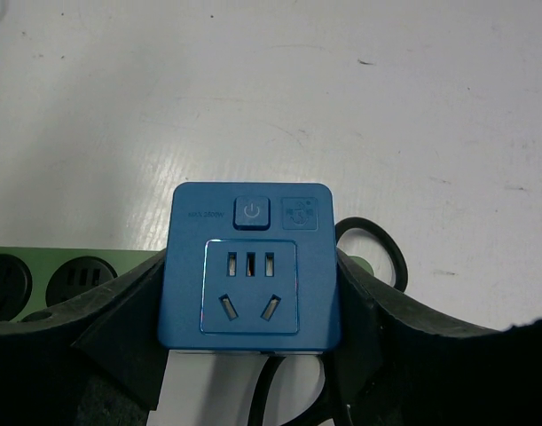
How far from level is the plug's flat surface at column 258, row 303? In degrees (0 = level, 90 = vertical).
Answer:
5 degrees
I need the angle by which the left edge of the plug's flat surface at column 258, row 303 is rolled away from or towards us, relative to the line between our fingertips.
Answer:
towards us by 1 degree
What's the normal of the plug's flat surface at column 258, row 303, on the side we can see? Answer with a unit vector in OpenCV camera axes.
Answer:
x=0.02, y=-0.34, z=-0.94
